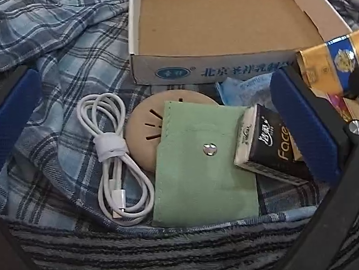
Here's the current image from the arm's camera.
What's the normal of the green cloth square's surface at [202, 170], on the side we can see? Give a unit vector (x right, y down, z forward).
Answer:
x=0.15, y=-0.40, z=-0.91
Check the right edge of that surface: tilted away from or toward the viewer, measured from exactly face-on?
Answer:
Away from the viewer
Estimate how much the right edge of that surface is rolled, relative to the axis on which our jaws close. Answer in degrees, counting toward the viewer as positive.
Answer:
-4
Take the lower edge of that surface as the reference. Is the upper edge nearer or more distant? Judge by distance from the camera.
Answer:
More distant
